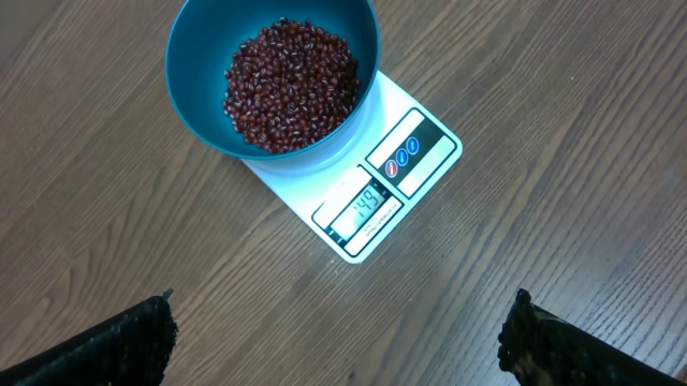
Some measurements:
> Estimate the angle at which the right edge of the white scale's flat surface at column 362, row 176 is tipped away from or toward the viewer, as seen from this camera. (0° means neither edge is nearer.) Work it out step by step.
Normal (right, down, forward): (-0.07, -0.08, -0.99)
Result: Toward by 1 deg
